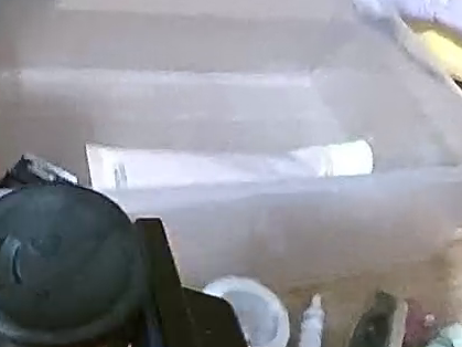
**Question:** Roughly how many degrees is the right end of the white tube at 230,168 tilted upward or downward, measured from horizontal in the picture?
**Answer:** upward by 3 deg

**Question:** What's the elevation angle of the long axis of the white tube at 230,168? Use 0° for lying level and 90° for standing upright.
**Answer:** 5 deg

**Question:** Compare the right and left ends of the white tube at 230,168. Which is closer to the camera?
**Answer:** the left end

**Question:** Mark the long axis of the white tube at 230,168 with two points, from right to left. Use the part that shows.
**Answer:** 372,159 and 86,173

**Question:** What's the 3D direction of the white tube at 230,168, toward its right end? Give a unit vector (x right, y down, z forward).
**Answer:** x=0.92, y=-0.04, z=0.39

